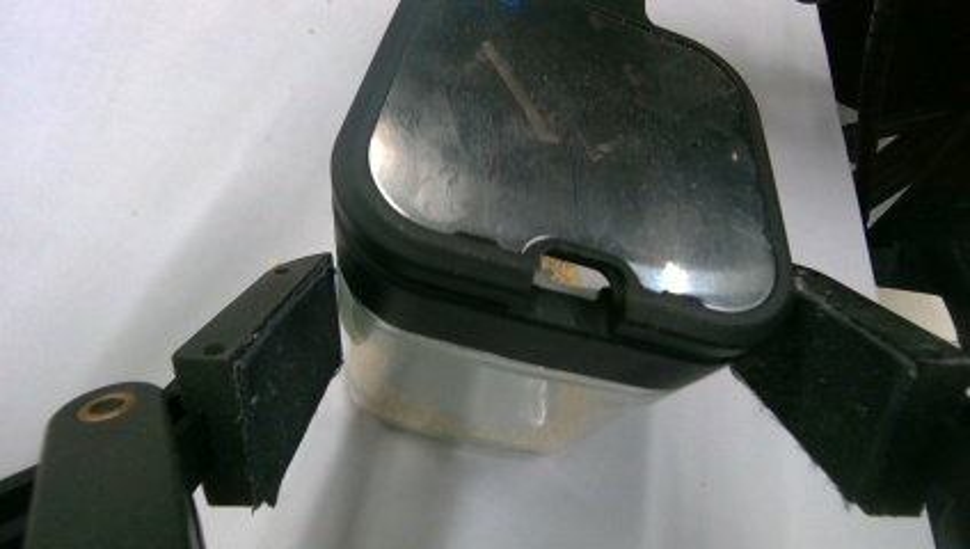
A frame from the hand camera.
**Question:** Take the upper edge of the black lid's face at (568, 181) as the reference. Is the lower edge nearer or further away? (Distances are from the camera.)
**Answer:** Nearer.

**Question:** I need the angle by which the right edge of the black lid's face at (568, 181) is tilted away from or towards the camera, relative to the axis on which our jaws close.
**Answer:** Away by 13 degrees.

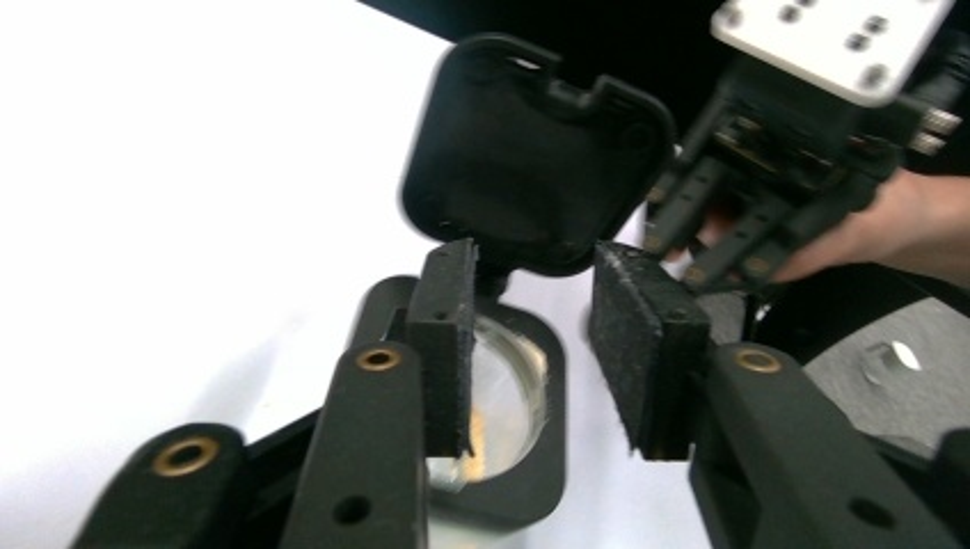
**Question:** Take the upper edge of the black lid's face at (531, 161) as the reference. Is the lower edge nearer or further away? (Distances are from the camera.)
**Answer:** Further away.

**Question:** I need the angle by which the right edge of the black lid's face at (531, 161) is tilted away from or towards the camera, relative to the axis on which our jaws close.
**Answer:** Towards by 11 degrees.

